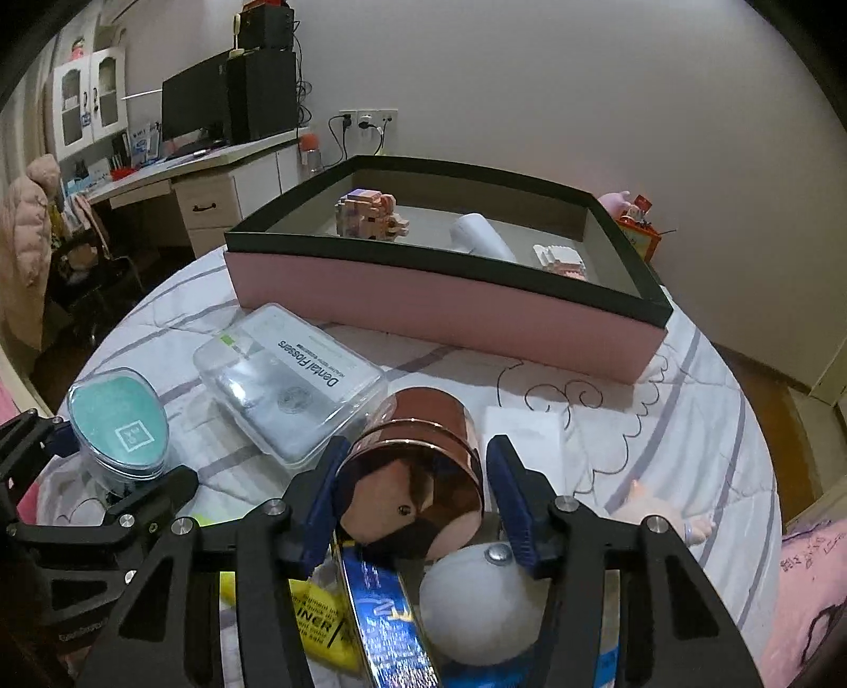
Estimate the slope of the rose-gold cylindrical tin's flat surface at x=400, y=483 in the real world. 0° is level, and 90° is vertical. 49 deg
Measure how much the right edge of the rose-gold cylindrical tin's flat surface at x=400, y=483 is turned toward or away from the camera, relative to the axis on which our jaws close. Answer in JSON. {"direction": "toward", "degrees": 3}
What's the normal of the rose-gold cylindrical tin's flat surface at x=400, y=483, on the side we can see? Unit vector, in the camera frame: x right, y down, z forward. [-0.03, 0.04, -1.00]
